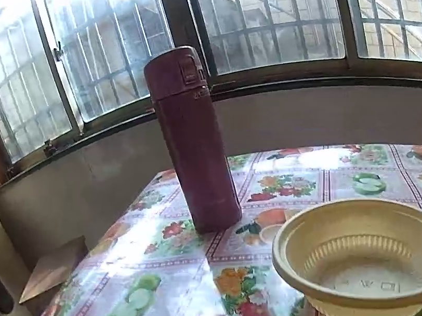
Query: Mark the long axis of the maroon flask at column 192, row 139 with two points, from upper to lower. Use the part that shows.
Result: column 169, row 50 and column 217, row 231
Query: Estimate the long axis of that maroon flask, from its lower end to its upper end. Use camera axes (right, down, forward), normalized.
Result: x=-0.23, y=-0.94, z=-0.27
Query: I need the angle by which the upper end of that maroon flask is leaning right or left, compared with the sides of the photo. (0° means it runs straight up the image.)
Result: Left by 15 degrees
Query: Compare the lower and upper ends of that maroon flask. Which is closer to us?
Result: Upper
